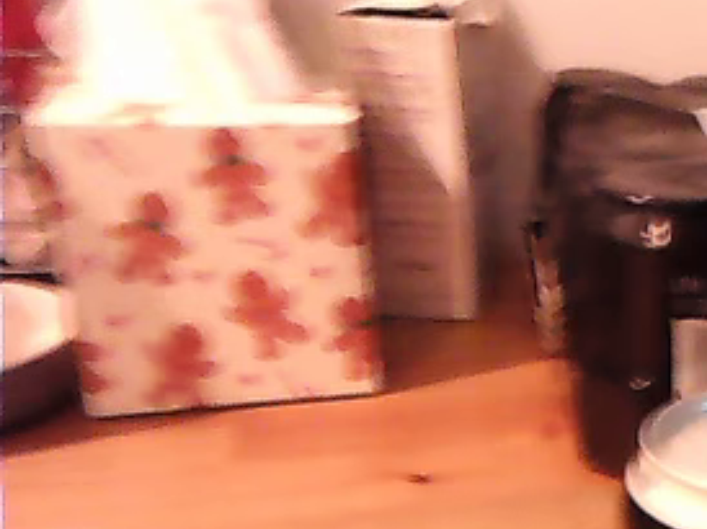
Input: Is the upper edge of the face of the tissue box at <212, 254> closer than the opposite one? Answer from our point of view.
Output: Yes
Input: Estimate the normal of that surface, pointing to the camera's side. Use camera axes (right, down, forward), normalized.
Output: [0.03, 0.32, -0.95]
